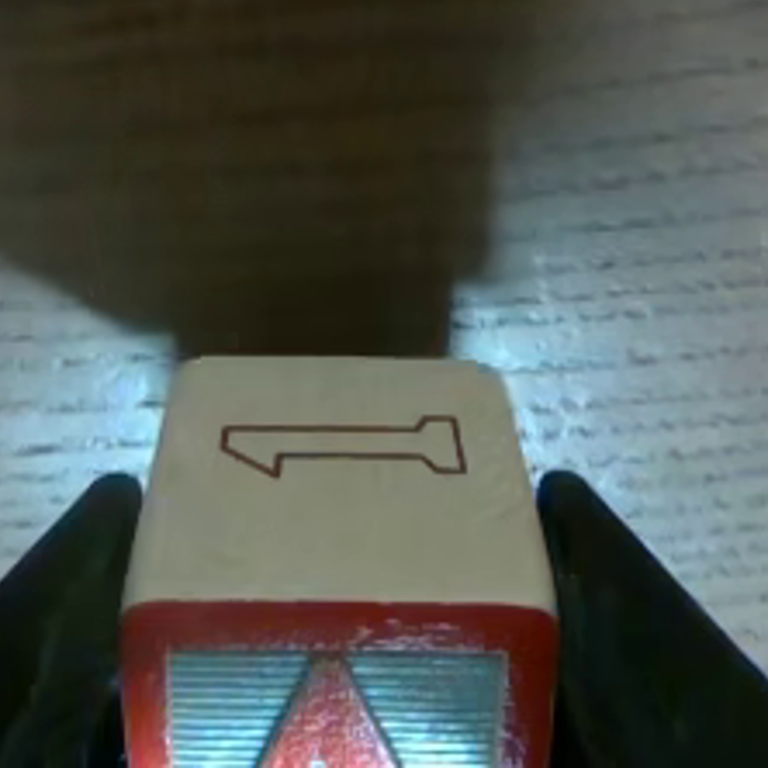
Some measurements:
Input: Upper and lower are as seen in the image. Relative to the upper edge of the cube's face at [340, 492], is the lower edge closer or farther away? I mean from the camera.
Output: Closer.
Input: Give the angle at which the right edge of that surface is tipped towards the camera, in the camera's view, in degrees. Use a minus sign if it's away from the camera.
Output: -4
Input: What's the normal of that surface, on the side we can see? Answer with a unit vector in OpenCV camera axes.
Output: [0.06, -0.83, -0.55]
